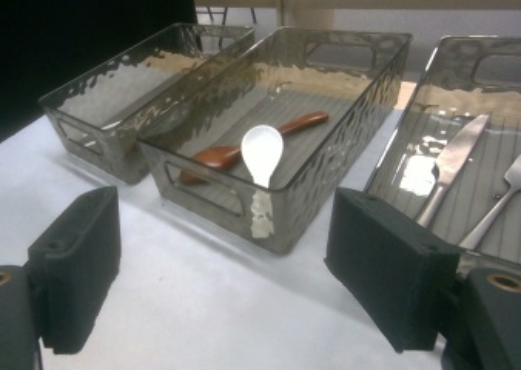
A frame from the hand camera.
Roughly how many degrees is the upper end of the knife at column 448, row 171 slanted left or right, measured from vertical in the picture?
27° right

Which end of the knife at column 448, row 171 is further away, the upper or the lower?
upper

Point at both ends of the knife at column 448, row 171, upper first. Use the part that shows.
column 477, row 112 and column 421, row 225

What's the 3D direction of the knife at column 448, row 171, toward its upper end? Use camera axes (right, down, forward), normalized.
x=0.55, y=-0.62, z=0.56

